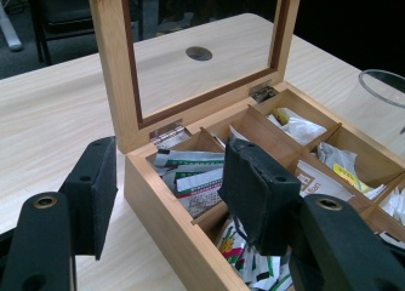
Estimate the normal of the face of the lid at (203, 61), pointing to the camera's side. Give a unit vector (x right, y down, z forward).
[0.68, 0.34, -0.65]

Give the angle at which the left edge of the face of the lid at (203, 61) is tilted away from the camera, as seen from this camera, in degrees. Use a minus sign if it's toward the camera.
-43

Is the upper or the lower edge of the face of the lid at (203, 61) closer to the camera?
upper

